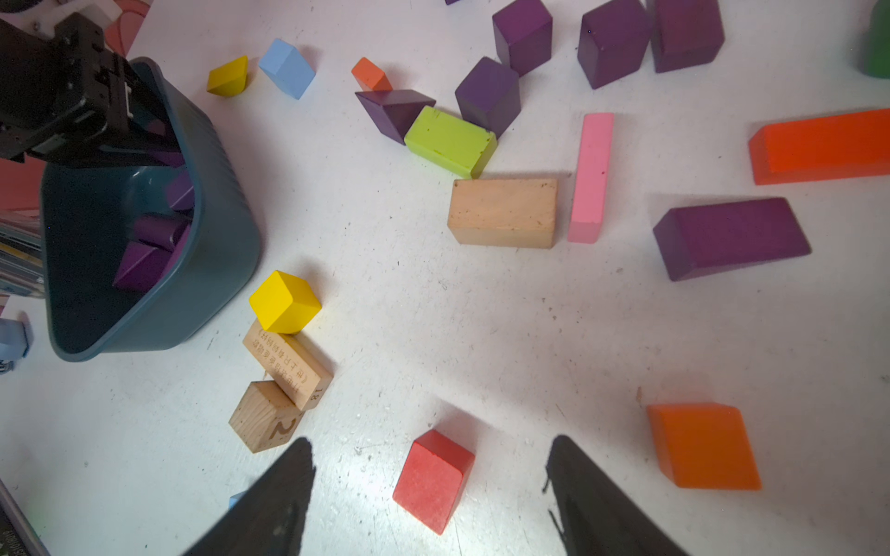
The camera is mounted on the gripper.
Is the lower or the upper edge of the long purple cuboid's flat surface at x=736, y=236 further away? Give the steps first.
Normal (right, down, forward): x=0.03, y=-0.26, z=-0.97
Result: Upper.
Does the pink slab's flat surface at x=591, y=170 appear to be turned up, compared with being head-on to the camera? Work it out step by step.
Normal (right, down, forward): x=-0.32, y=-0.22, z=-0.92
Result: Yes.
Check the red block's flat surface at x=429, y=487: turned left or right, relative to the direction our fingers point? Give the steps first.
Normal (right, down, forward): x=-0.28, y=-0.22, z=-0.93
Fingers: x=-0.03, y=-0.45, z=0.89
Result: Left.
